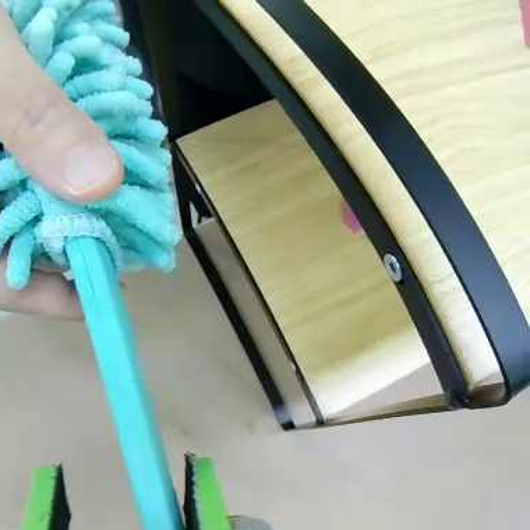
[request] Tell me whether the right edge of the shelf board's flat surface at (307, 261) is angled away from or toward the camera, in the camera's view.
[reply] away from the camera
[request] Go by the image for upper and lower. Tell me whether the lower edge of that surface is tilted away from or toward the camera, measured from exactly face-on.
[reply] toward the camera
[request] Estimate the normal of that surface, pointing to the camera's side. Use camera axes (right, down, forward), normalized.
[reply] (0.10, -0.32, -0.94)
